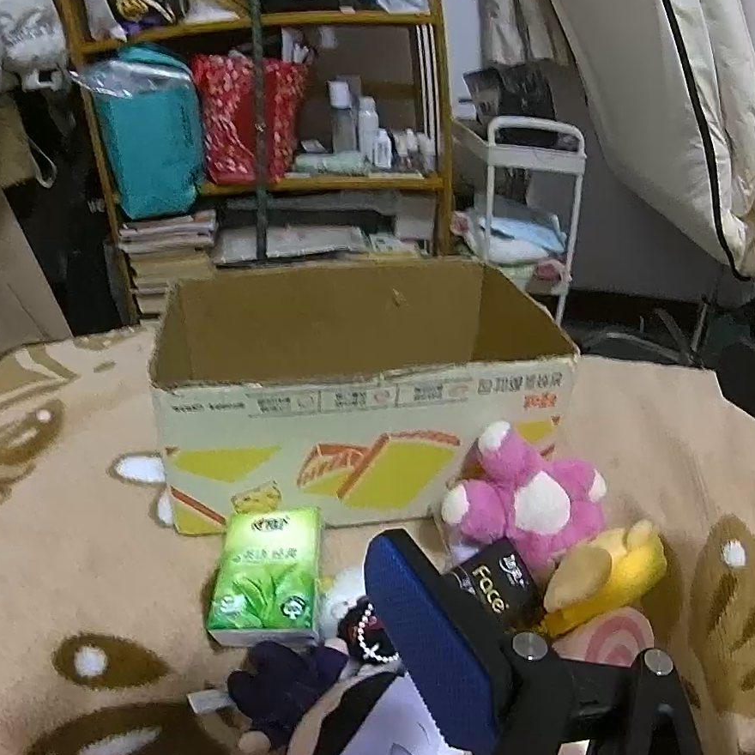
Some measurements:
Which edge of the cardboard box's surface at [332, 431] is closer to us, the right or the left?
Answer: Left
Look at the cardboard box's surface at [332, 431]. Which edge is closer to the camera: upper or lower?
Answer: Upper
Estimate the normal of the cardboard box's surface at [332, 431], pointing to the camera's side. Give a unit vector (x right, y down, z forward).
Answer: [0.24, 0.56, -0.79]
